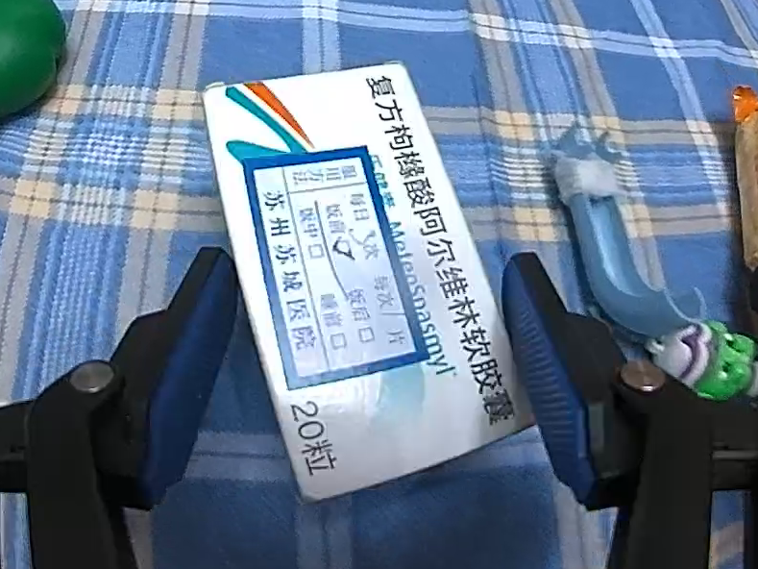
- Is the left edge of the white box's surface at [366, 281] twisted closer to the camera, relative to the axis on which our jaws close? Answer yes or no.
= yes
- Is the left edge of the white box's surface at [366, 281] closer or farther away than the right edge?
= closer
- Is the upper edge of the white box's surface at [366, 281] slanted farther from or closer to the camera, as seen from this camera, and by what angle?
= farther by 16°
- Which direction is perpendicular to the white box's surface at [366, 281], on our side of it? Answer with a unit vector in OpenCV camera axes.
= x=0.23, y=-0.27, z=-0.94
